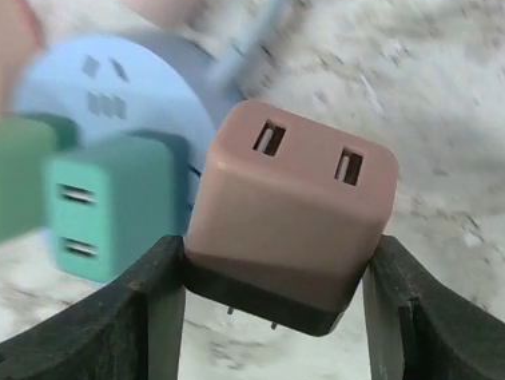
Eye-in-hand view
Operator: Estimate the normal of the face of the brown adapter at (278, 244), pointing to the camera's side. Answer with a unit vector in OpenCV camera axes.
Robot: x=-0.27, y=0.54, z=-0.80
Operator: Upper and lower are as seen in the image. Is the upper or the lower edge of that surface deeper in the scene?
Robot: The lower edge
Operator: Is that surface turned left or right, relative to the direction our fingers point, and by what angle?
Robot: Left by 12°
